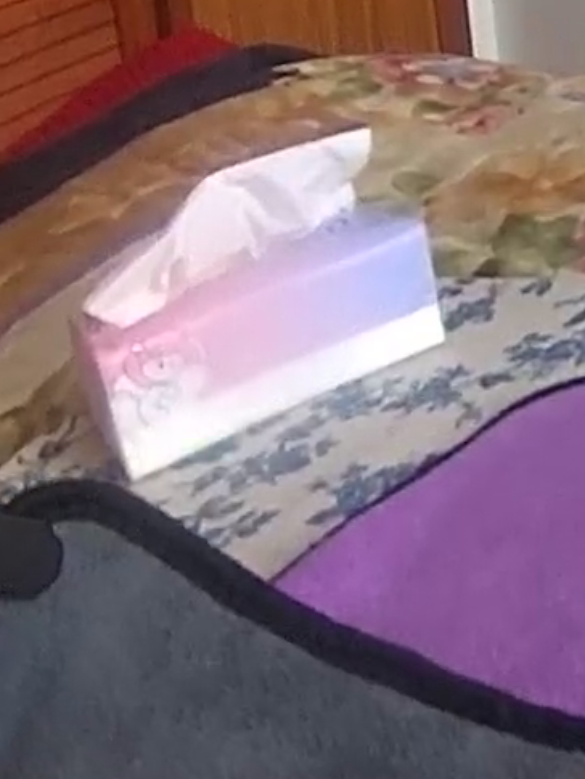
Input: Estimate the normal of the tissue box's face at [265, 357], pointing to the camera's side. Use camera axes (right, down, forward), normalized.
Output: x=0.34, y=0.20, z=-0.92
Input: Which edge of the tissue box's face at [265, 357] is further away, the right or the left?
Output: right
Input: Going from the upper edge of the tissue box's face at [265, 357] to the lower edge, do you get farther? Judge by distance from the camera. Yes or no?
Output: yes
